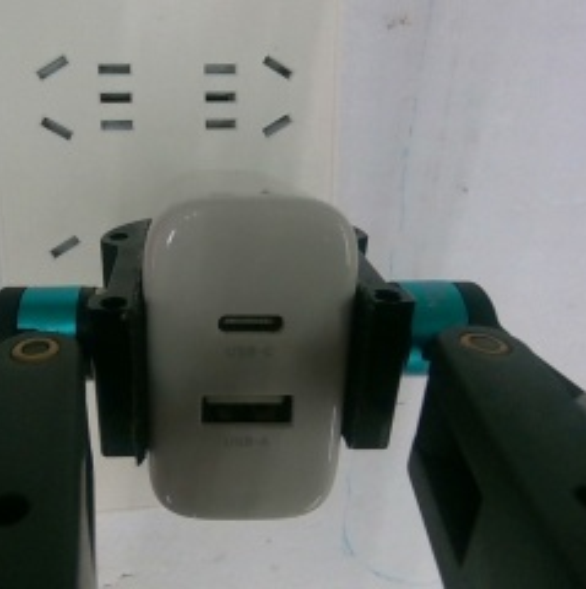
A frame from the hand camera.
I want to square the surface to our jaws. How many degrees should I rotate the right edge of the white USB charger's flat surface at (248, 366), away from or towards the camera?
turn it 1° away from the camera
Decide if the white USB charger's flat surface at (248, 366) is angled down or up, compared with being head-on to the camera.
down
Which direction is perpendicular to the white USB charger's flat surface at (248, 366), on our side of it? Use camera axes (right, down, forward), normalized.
x=0.18, y=0.25, z=-0.95
